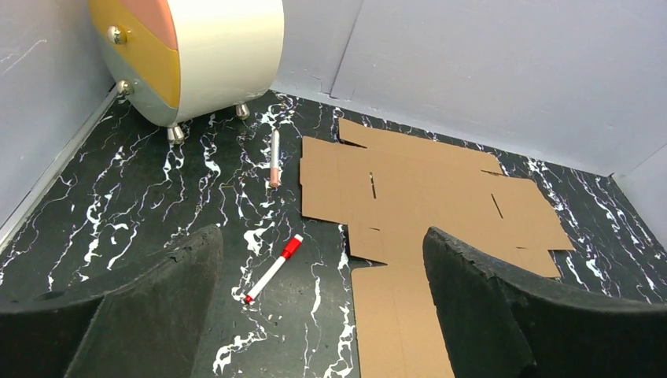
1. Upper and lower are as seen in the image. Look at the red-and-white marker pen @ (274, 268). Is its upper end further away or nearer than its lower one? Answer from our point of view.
further away
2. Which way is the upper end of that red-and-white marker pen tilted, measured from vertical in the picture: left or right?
right
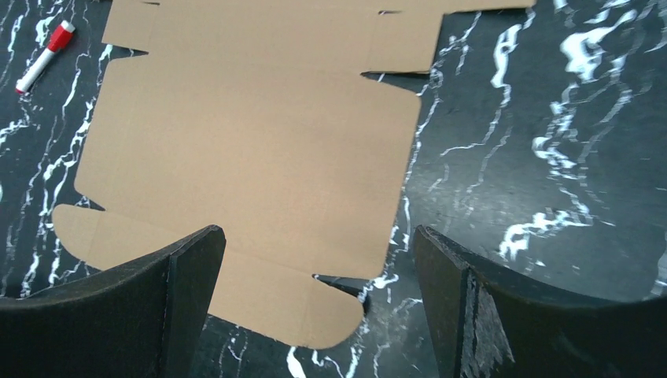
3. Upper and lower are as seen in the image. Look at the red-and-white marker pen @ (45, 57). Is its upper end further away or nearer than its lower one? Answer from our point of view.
nearer
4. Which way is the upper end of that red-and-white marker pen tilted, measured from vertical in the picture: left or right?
right
